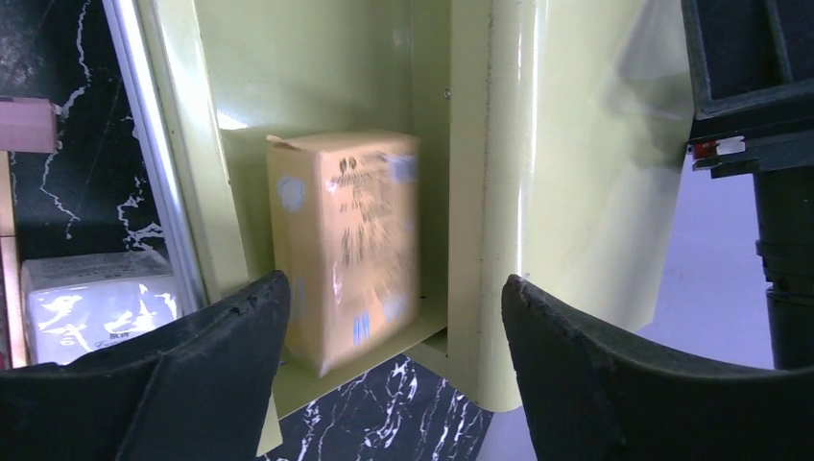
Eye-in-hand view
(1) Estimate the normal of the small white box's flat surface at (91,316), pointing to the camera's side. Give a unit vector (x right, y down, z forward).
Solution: x=0.70, y=0.19, z=-0.68
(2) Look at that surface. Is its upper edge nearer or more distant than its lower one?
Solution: nearer
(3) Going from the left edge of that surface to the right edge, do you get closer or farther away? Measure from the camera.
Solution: farther away
